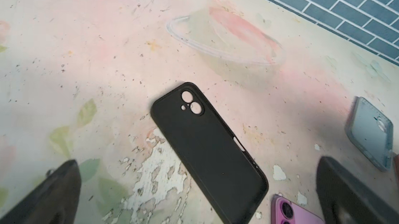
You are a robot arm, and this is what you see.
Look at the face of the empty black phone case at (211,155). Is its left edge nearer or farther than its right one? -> Nearer
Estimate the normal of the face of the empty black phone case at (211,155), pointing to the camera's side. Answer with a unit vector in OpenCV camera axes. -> x=0.43, y=-0.50, z=-0.75
